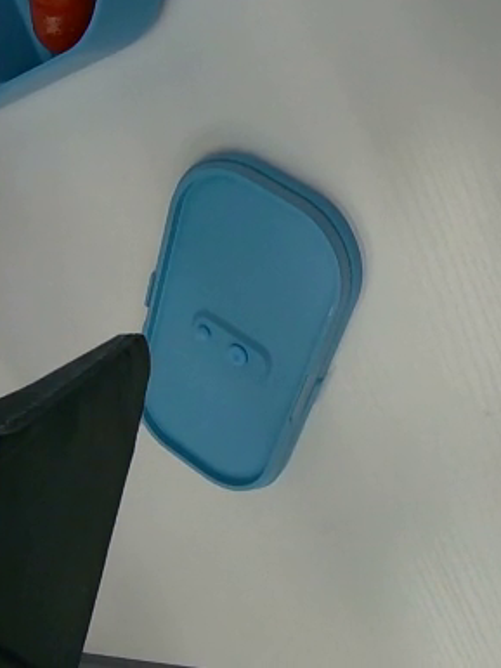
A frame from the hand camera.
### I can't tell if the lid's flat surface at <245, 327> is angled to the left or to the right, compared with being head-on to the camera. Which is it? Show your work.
Normal (right, down, forward): [-0.58, 0.42, -0.70]
Result: left

